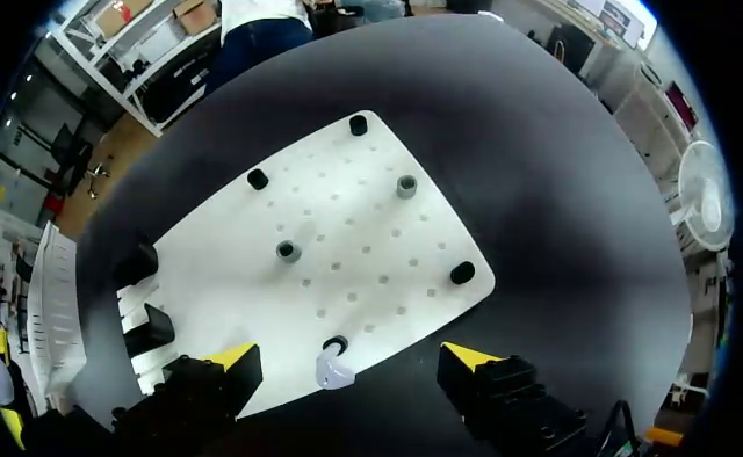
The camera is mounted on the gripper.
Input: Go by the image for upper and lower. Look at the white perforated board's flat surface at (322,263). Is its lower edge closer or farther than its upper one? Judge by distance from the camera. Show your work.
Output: Normal (right, down, forward): x=-0.04, y=-0.34, z=-0.94
Result: Closer.
